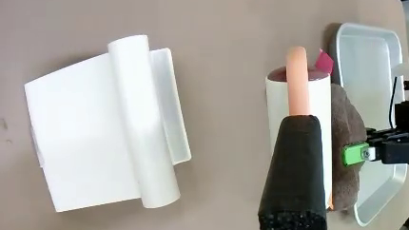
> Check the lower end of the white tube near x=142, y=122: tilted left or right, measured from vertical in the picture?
right
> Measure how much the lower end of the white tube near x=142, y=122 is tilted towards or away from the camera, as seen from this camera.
away by 5 deg
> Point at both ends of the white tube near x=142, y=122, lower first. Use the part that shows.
x=163, y=205 and x=128, y=37
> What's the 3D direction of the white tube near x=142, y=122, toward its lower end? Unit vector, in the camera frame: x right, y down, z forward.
(0.19, 0.98, 0.10)
